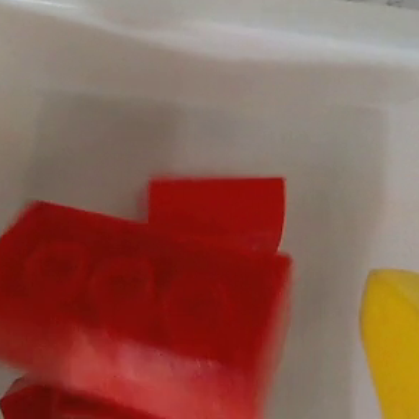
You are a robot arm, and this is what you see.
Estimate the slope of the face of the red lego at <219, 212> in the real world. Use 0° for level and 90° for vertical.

6°

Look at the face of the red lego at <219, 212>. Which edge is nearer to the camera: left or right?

the left edge

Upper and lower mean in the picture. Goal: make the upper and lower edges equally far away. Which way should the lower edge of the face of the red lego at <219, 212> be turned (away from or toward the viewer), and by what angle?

turn it 6° away from the viewer

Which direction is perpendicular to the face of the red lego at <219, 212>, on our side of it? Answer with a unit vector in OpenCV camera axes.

(0.17, -0.10, -0.98)

